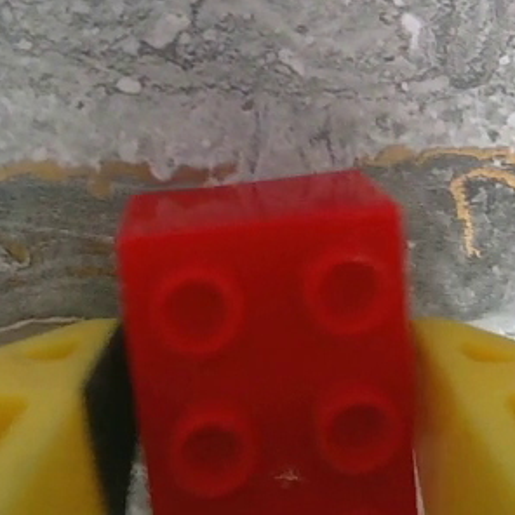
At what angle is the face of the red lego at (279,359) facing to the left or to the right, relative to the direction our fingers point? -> To the right by 6 degrees
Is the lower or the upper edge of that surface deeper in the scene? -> The lower edge
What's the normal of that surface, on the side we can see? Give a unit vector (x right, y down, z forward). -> x=0.08, y=0.33, z=-0.94
